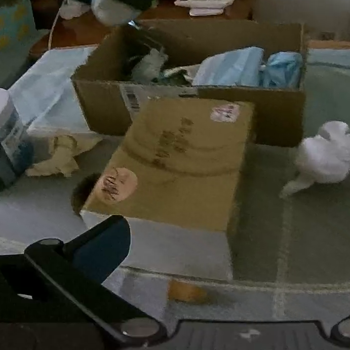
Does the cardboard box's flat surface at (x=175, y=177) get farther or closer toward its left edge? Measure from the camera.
farther

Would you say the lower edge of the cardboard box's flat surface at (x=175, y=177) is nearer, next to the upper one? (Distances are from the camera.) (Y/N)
Y

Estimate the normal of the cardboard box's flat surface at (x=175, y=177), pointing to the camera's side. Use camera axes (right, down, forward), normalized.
[-0.15, -0.70, -0.70]

